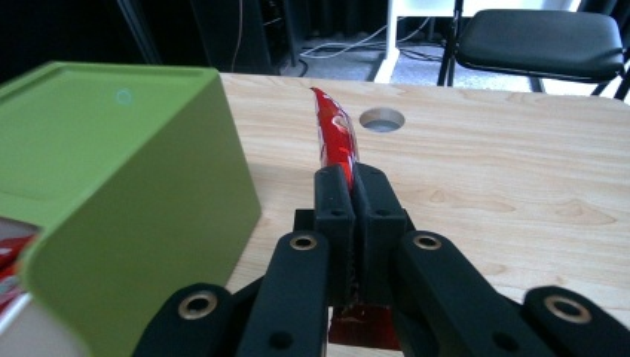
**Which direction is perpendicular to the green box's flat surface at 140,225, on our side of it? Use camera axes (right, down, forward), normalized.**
[0.96, 0.12, -0.25]

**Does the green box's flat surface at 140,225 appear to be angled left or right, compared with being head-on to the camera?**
Right.

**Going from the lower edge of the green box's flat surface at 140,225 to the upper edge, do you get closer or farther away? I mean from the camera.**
Closer.

